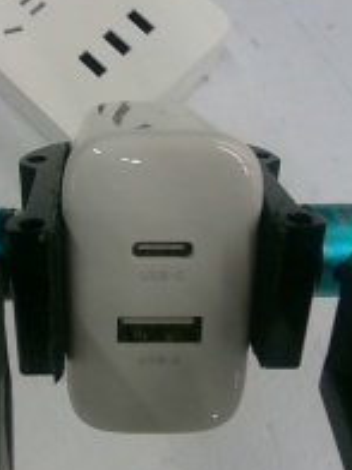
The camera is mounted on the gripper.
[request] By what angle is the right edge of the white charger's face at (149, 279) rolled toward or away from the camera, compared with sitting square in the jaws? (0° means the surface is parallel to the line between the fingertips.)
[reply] 3 degrees toward the camera
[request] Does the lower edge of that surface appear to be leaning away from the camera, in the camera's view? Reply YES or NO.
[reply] YES
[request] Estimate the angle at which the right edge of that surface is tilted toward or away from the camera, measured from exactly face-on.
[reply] 3 degrees away from the camera
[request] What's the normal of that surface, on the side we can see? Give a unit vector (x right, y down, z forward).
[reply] (0.09, 0.28, -0.95)
